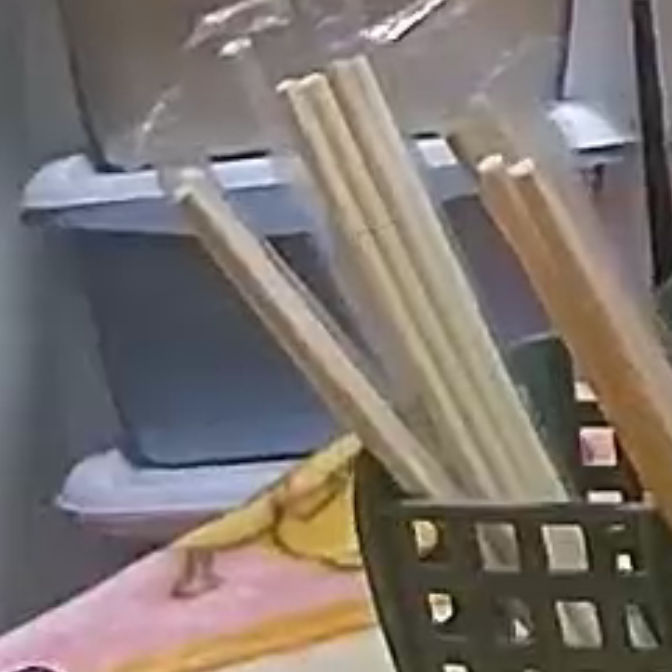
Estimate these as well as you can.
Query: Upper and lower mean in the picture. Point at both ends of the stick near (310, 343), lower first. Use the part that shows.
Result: (447, 505) and (180, 176)
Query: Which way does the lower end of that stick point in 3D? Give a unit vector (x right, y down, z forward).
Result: (0.63, 0.74, 0.25)
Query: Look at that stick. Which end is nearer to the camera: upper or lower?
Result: Upper
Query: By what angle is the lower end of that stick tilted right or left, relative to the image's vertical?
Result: Right by 39°
